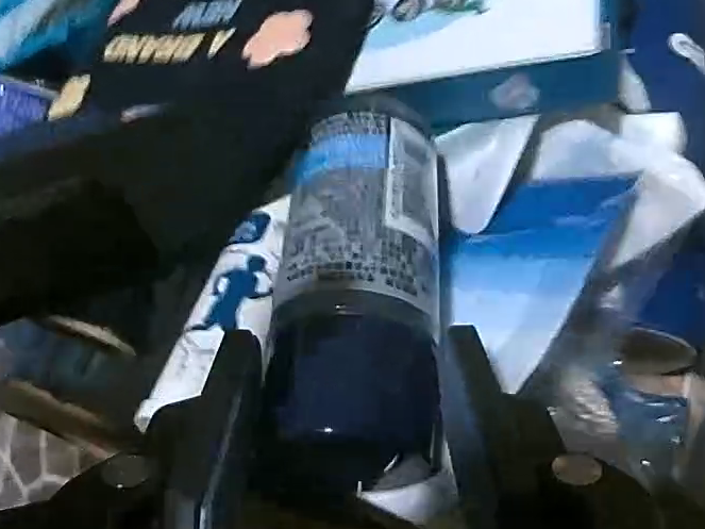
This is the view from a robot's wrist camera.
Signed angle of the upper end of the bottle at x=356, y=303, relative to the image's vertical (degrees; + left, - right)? -3
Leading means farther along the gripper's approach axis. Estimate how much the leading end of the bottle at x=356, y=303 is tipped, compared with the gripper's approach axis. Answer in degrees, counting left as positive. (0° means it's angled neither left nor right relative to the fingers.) -4
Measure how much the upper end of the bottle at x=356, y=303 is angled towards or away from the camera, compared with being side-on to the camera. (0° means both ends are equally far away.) away by 39°
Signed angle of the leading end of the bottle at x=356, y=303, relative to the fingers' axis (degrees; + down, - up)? -29
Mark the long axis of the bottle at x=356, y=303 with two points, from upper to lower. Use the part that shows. x=368, y=95 and x=342, y=510
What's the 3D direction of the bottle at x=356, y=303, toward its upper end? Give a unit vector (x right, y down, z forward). x=0.05, y=-0.79, z=0.62
